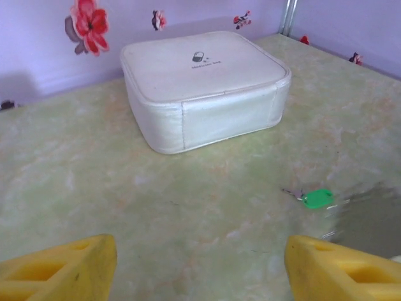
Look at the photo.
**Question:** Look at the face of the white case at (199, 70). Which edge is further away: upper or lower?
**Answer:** upper

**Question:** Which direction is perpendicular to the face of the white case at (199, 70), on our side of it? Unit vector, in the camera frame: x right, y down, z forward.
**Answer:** x=0.03, y=-0.70, z=-0.72

